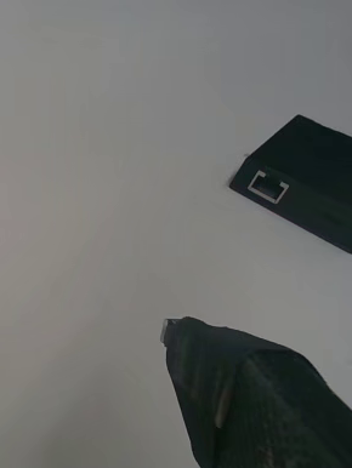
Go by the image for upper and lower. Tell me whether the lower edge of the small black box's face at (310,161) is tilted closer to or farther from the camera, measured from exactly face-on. Closer to the camera.
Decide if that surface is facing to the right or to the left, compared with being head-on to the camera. To the right.
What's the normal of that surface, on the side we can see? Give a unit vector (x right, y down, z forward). [0.28, -0.67, -0.69]
